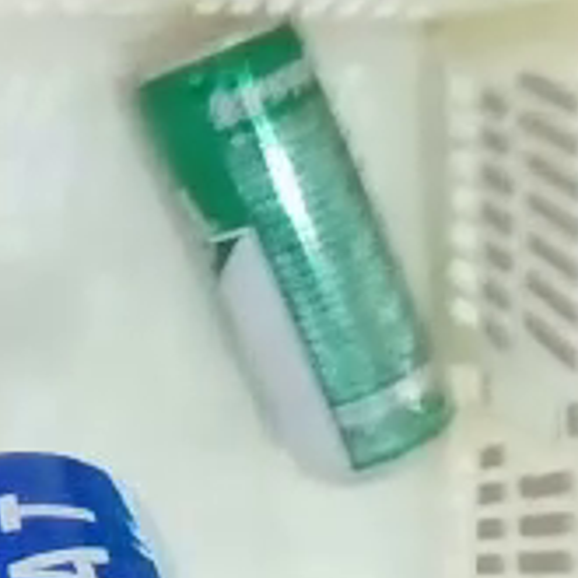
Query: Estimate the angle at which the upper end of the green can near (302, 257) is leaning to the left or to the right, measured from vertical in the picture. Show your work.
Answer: Ends: upper (213, 48); lower (385, 468)
Result: To the left by 22°
